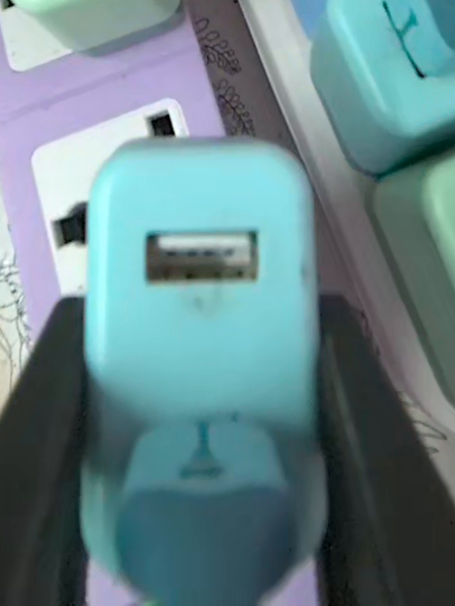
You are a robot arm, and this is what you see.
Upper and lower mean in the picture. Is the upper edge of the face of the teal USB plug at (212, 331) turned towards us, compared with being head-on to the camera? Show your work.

Normal (right, down, forward): x=0.02, y=0.19, z=-0.98
Result: Yes.

